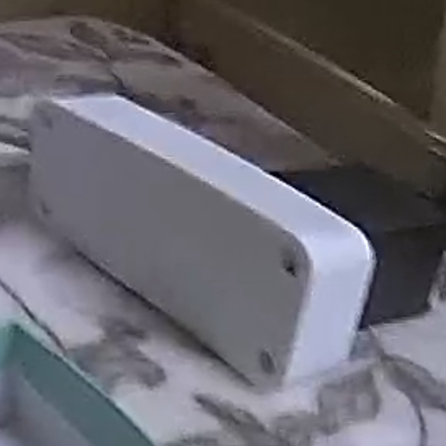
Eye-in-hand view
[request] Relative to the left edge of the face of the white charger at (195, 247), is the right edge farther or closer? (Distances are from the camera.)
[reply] Closer.
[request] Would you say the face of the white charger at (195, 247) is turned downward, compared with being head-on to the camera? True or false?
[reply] True.
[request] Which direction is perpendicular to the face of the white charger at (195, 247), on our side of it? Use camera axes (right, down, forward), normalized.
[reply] [-0.67, 0.13, -0.73]
